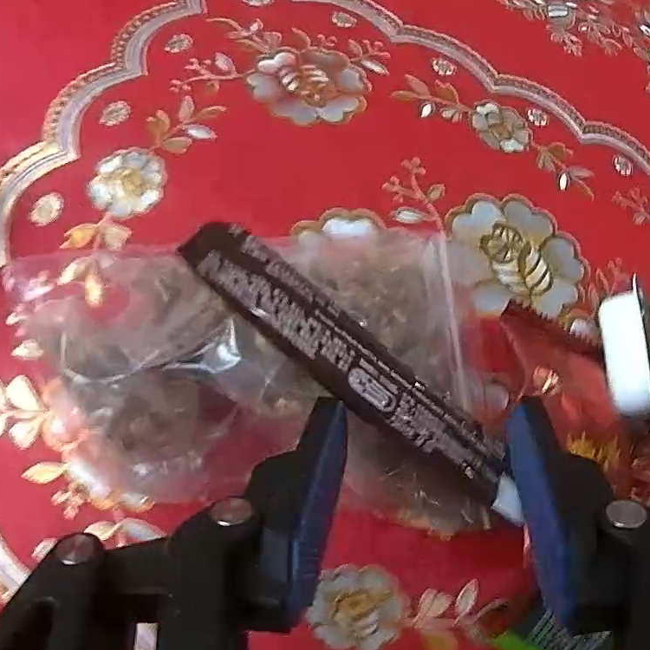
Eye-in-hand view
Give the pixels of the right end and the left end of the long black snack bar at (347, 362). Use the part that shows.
(508, 483) and (193, 232)
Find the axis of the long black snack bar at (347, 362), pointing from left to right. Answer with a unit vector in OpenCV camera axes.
x=0.78, y=0.63, z=-0.03
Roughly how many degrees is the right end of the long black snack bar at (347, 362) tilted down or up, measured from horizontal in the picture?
39 deg down
